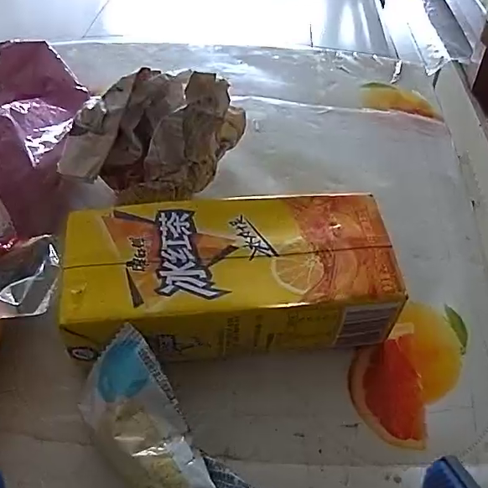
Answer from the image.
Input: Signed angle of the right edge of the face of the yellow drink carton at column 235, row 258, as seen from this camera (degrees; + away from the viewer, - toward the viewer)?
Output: 4
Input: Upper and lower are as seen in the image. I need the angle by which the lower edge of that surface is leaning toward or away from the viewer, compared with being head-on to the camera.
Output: 37 degrees toward
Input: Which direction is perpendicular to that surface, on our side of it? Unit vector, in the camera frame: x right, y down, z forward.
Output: x=0.07, y=-0.62, z=-0.78
